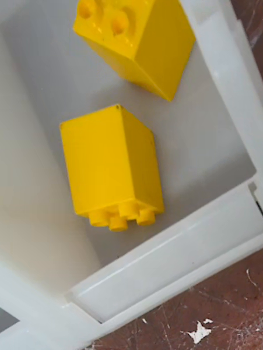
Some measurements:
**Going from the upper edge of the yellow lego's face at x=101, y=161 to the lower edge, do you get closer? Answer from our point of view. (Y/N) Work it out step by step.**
Normal (right, down, forward): x=-0.50, y=-0.21, z=-0.84
Result: Y

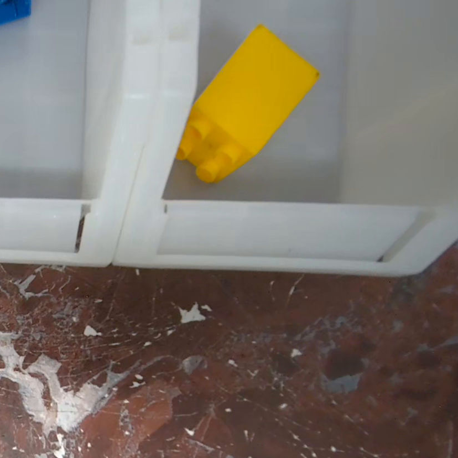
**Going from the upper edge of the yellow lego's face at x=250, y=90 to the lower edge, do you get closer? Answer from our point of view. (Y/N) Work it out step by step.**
Normal (right, down, forward): x=0.44, y=-0.21, z=-0.87
Result: Y

